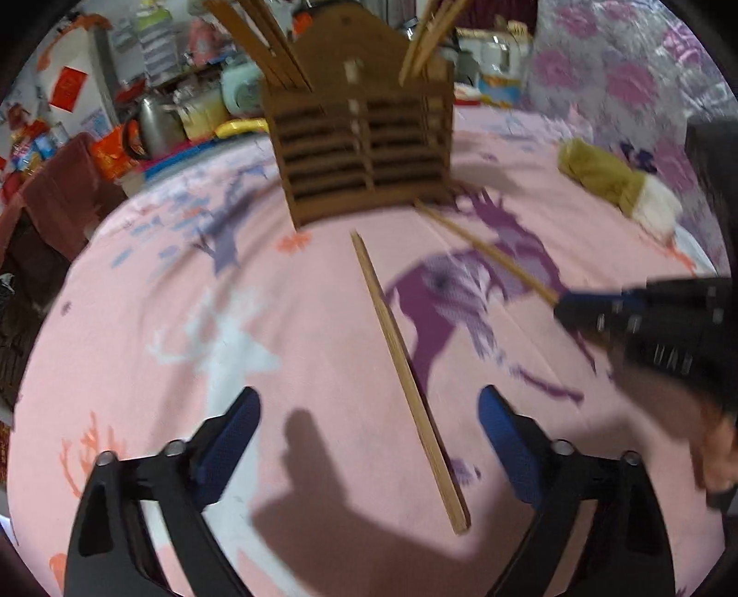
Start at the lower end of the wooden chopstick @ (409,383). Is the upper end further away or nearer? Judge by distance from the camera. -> Further away.
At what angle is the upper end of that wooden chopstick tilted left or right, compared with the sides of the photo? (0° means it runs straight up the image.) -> Left by 20°.
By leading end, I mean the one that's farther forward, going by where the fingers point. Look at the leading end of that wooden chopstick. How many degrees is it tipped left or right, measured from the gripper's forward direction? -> Left by 17°.
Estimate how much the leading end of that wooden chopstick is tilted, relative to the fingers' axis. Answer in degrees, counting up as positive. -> 34
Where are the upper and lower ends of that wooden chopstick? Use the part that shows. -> (353,231) and (462,533)
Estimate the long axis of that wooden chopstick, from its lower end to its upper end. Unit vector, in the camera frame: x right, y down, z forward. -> [-0.24, -0.71, 0.66]
